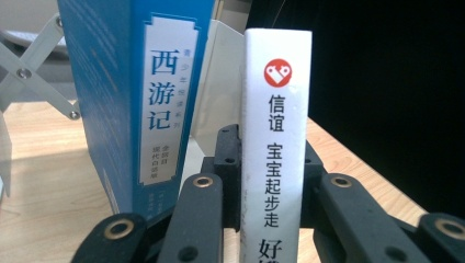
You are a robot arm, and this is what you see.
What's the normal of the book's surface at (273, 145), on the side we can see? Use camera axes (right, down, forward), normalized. (-0.01, 0.20, -0.98)
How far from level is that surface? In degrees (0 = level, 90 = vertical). 67°
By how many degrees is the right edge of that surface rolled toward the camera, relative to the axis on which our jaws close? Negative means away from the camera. 0
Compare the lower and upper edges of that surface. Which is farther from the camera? lower
